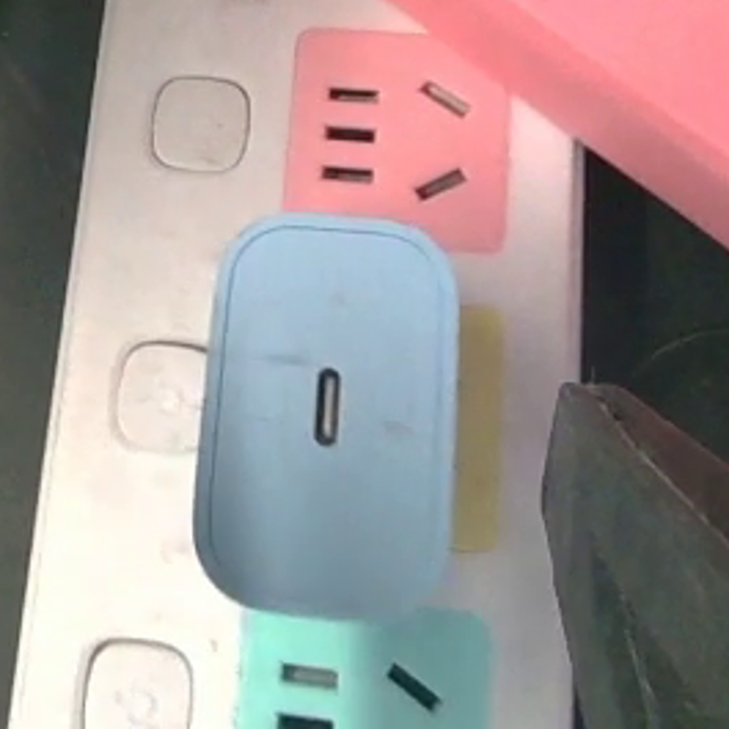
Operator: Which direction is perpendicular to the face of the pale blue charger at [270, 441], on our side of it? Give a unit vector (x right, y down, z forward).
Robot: [0.02, -0.02, -1.00]
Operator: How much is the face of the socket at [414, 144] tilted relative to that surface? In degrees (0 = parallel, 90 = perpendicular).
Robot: 1°
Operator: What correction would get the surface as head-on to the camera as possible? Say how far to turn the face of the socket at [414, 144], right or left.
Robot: turn it left by 3°
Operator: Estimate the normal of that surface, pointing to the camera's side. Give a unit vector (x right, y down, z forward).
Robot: [0.01, -0.01, -1.00]
